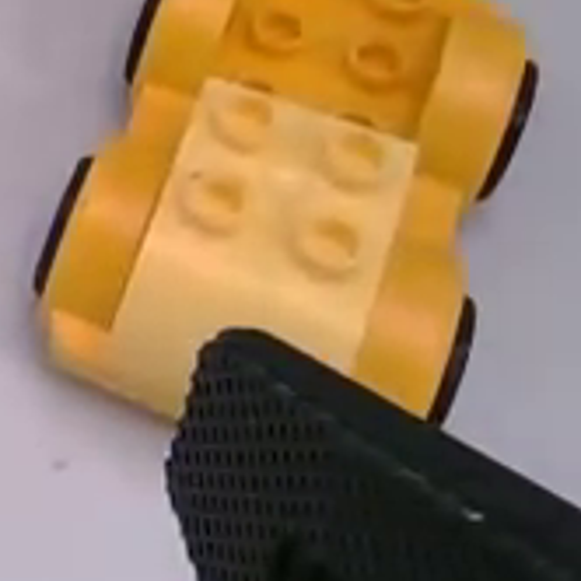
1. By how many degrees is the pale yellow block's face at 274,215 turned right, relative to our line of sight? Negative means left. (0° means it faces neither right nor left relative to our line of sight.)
12
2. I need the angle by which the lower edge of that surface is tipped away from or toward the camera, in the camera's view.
toward by 26 degrees
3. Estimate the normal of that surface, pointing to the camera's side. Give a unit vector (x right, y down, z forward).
[0.20, -0.38, -0.90]
